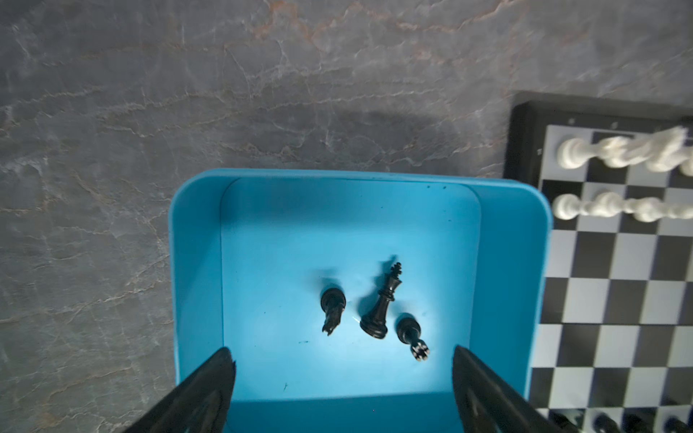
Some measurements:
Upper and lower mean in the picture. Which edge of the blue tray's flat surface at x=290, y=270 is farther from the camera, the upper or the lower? The lower edge
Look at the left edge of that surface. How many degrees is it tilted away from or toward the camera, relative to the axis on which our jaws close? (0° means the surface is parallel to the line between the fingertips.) 4 deg toward the camera
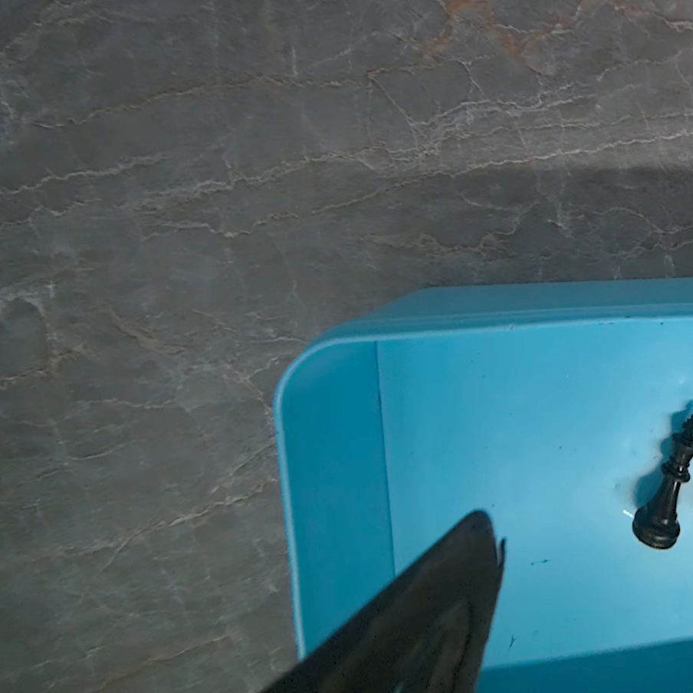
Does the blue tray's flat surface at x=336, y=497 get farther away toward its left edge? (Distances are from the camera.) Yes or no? No
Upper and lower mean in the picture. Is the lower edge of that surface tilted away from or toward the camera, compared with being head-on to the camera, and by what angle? 2 deg away from the camera
